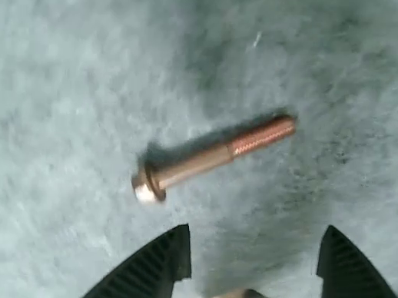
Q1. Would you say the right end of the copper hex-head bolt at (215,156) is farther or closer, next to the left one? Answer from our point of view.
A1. closer

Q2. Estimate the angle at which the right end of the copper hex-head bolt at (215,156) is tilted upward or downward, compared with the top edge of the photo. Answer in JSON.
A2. {"direction": "up", "degrees": 24}

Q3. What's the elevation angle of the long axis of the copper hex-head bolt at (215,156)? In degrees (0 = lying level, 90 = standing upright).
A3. 2°

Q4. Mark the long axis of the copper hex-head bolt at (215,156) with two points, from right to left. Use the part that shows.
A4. (297,120) and (134,192)

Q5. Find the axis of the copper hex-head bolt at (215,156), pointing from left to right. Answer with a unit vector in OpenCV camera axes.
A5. [0.89, -0.40, -0.21]

